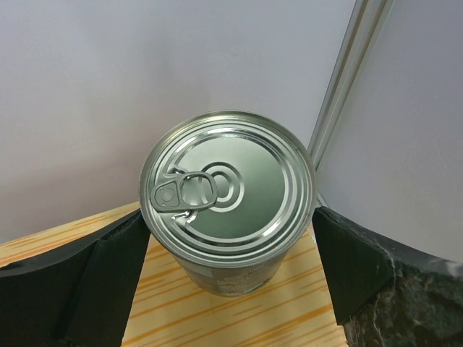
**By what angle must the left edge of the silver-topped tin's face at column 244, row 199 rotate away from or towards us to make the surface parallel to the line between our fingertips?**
turn it 1 degree towards us

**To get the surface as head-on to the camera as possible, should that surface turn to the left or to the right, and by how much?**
0 degrees

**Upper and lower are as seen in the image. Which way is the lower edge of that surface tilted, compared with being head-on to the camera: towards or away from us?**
towards

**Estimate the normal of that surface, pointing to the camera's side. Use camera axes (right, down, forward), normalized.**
x=-0.04, y=-0.42, z=-0.91

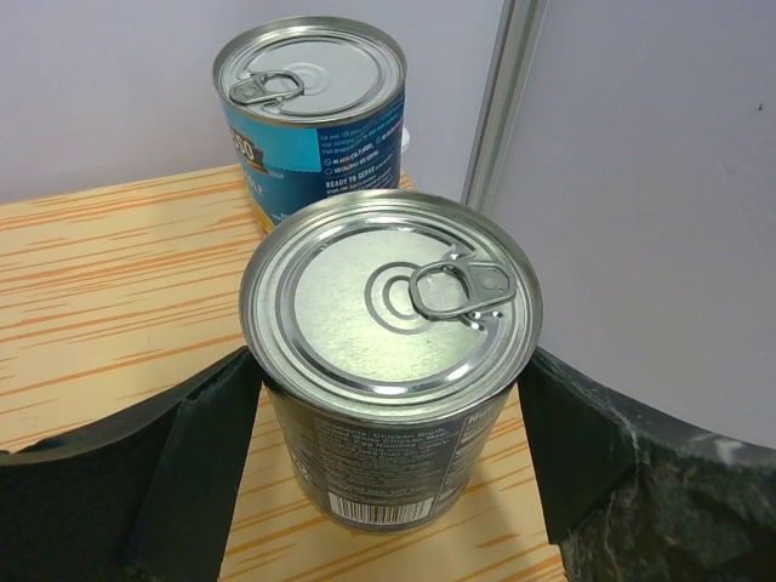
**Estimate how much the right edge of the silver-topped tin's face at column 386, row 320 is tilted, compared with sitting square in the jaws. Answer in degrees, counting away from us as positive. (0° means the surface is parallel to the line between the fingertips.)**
2

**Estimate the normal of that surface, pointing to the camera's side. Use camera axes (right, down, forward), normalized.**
x=0.01, y=-0.62, z=-0.79

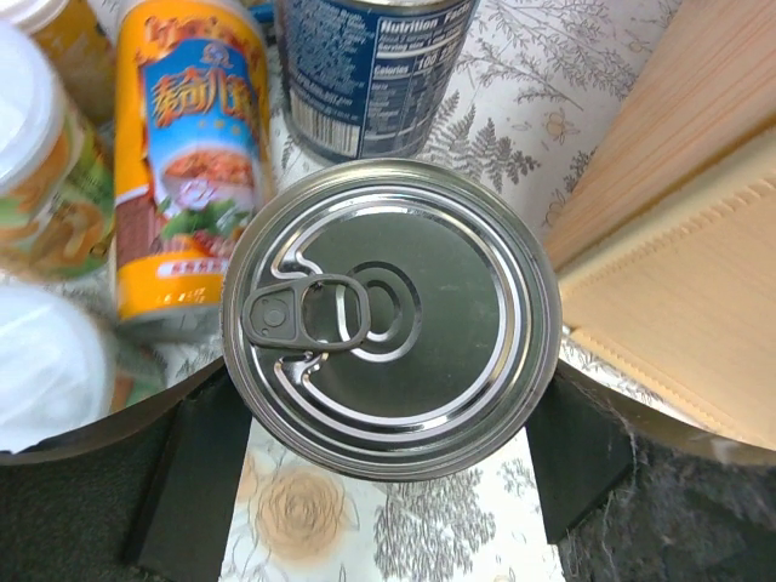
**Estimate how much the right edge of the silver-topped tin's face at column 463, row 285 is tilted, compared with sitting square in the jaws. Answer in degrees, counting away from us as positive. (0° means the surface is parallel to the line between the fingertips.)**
2

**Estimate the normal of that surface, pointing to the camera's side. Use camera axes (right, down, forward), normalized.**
x=0.02, y=-0.20, z=-0.98

